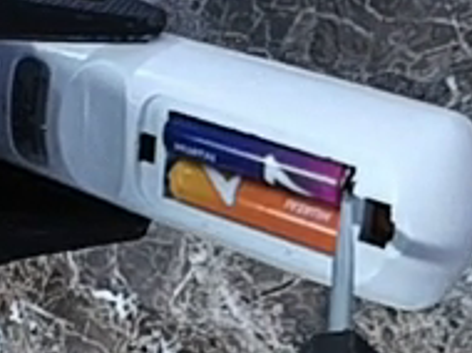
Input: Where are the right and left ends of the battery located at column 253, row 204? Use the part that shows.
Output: column 338, row 232 and column 168, row 175
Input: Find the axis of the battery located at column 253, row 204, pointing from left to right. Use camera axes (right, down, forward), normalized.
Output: x=0.84, y=0.27, z=-0.46
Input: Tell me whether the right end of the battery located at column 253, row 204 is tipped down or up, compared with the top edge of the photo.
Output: down
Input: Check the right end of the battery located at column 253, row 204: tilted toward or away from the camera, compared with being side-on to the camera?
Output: toward
